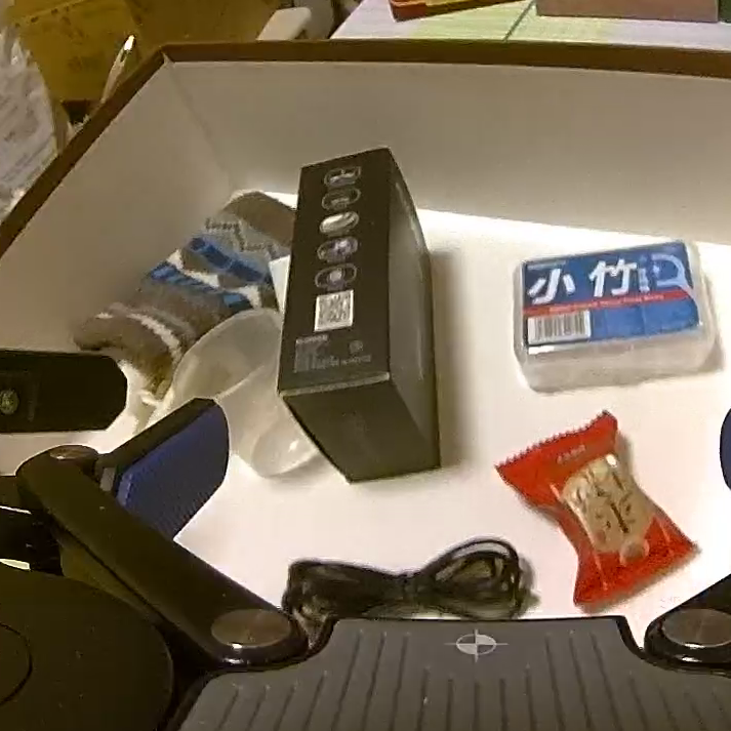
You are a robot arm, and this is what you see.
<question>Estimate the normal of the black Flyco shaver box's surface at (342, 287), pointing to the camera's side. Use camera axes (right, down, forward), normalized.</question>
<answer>x=-0.29, y=-0.53, z=-0.80</answer>
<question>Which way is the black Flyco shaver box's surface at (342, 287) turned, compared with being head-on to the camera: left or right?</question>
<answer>left</answer>
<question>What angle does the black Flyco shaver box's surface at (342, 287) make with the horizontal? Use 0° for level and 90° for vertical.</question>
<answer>2°</answer>
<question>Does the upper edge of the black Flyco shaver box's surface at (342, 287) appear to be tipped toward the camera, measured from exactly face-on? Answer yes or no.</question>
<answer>no</answer>
